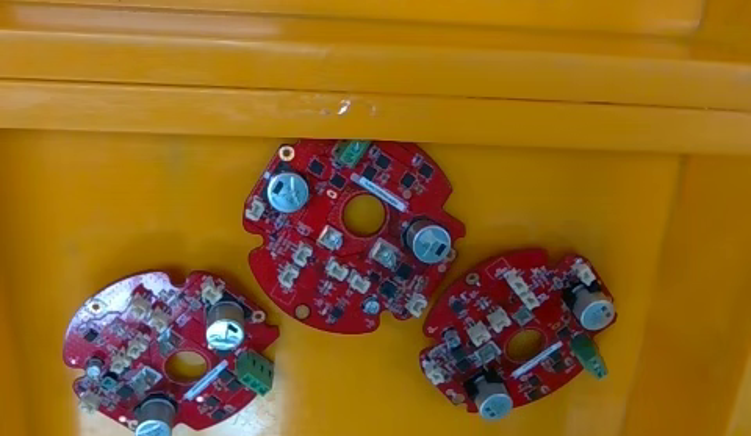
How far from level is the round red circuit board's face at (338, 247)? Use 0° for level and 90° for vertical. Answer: 11°
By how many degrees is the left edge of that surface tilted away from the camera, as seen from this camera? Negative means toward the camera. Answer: -7
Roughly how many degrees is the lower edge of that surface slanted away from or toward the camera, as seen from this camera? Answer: 13° away from the camera
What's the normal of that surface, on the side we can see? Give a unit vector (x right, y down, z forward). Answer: x=0.17, y=0.17, z=-0.97
